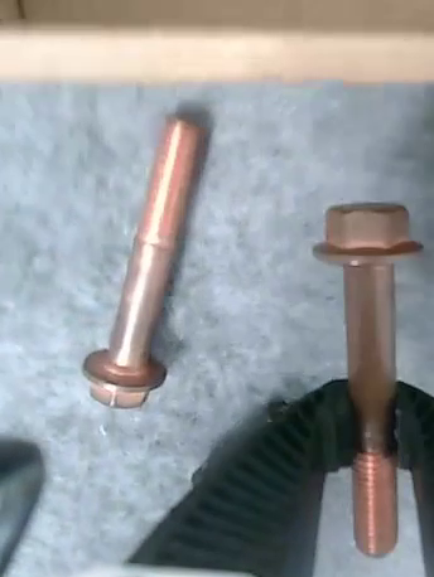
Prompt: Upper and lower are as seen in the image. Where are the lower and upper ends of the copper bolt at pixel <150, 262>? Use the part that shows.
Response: <113, 406> and <187, 121>

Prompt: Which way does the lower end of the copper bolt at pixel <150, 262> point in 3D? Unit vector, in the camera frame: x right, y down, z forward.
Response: (-0.26, 0.91, 0.33)

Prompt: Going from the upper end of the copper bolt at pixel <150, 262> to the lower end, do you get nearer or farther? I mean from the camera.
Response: farther

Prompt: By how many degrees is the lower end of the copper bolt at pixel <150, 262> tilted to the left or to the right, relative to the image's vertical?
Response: 15 deg left

